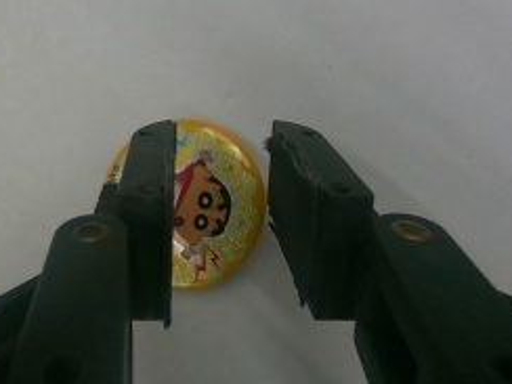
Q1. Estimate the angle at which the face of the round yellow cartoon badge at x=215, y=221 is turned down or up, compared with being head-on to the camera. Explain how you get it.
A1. Normal (right, down, forward): x=0.18, y=0.07, z=-0.98
Result: Down by 8 degrees.

